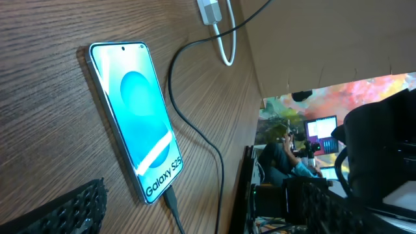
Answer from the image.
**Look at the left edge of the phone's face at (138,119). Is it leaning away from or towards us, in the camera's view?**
Towards.

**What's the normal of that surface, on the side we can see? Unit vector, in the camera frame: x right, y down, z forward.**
[0.89, -0.12, -0.43]

